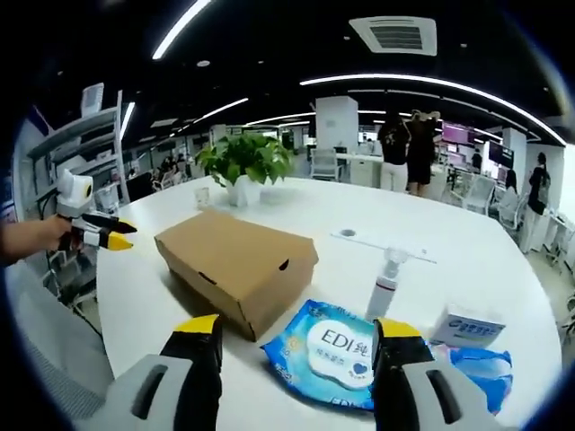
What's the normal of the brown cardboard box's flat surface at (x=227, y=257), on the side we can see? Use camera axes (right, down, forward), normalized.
(-0.06, -0.91, -0.40)
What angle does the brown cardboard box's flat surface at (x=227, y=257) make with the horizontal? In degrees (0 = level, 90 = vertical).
2°
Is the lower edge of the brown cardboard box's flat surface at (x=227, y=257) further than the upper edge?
no
